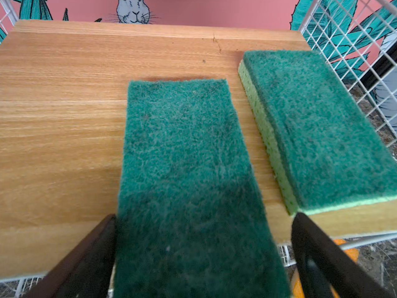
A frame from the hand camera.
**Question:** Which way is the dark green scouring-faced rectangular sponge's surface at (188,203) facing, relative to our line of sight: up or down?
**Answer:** Up.

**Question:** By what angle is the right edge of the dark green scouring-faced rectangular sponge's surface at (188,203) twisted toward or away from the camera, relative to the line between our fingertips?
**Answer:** Away from the camera by 4°.

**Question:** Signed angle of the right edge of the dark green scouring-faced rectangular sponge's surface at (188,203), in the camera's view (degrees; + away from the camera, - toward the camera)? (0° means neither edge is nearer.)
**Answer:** 1

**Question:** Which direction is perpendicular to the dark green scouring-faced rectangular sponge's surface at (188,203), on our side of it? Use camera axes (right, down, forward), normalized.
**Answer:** (0.06, -0.48, -0.87)

